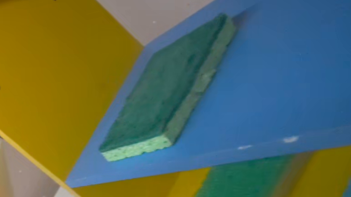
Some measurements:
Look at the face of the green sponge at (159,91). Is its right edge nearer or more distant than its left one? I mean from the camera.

Nearer.

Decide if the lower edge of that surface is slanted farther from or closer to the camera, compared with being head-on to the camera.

Closer to the camera.

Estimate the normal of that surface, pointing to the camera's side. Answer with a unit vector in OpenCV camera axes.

(-0.61, -0.65, -0.45)

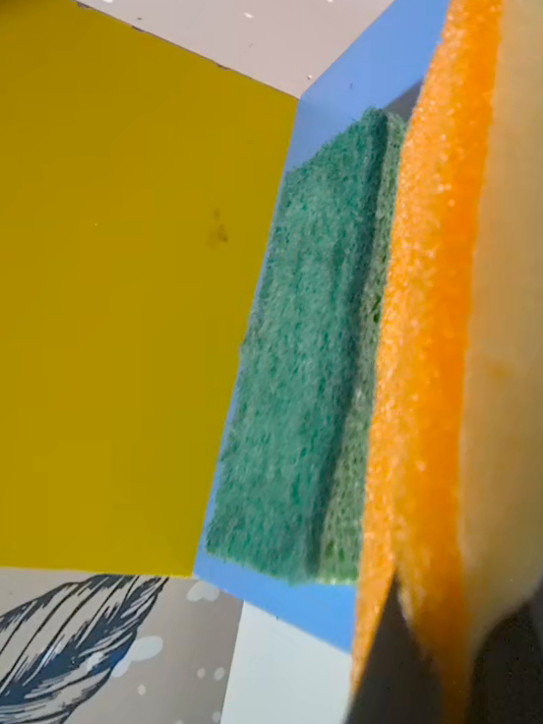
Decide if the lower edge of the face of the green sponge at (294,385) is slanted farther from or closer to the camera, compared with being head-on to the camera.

Closer to the camera.

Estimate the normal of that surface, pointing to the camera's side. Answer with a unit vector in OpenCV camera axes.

(-0.91, -0.21, -0.36)

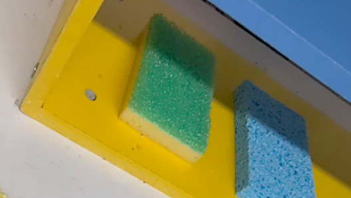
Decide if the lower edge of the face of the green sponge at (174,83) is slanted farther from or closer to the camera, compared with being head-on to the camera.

Closer to the camera.

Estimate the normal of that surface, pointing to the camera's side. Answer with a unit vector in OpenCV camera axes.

(0.58, -0.59, -0.56)

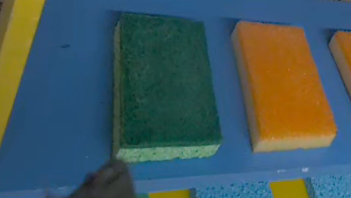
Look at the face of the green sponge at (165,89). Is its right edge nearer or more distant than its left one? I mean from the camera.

More distant.

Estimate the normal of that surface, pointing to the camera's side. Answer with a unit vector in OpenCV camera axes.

(0.26, -0.60, -0.75)

